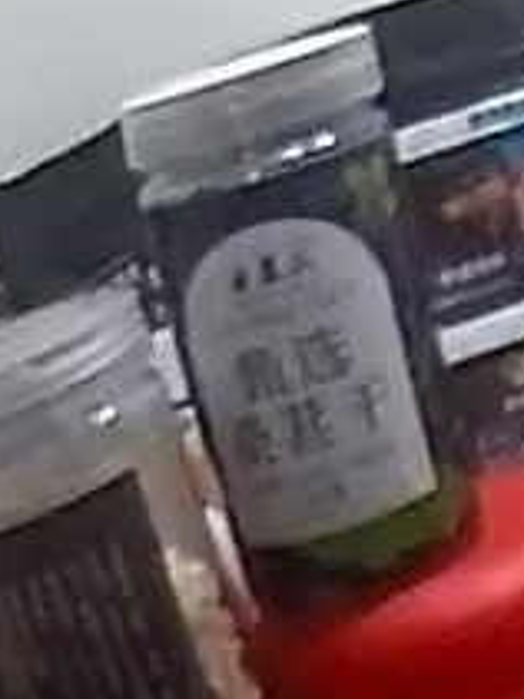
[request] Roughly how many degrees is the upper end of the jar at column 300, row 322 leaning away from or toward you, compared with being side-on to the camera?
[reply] toward by 8°
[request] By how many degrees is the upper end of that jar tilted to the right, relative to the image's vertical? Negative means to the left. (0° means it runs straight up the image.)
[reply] -13
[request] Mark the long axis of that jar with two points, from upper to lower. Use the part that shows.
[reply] column 246, row 53 and column 367, row 589
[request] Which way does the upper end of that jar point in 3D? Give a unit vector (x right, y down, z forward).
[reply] x=-0.27, y=-0.95, z=-0.14
